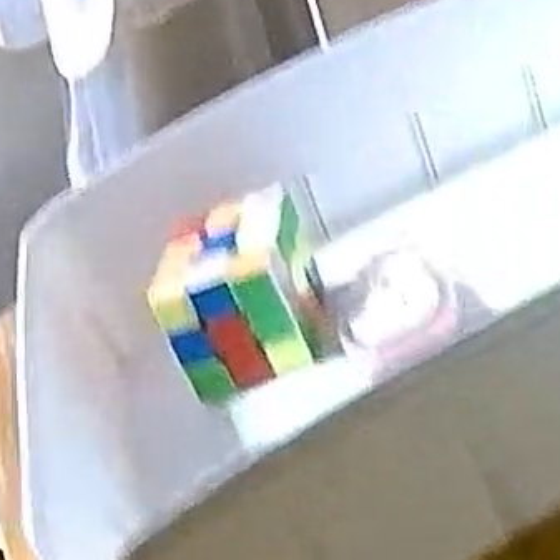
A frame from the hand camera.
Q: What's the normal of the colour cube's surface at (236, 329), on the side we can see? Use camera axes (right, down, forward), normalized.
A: x=-0.08, y=0.55, z=-0.83
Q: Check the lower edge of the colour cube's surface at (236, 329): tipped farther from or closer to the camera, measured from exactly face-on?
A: farther from the camera
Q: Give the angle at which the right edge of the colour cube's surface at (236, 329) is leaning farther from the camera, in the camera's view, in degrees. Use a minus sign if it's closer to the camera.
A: -7
